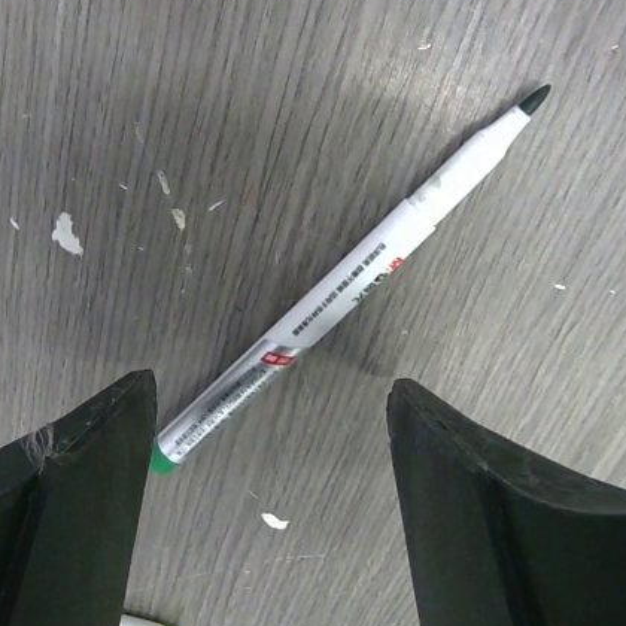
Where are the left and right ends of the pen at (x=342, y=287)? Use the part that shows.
(x=152, y=468) and (x=552, y=89)
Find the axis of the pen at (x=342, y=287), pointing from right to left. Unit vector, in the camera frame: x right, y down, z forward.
(-0.69, 0.66, 0.29)
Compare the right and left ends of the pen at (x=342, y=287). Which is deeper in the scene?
left
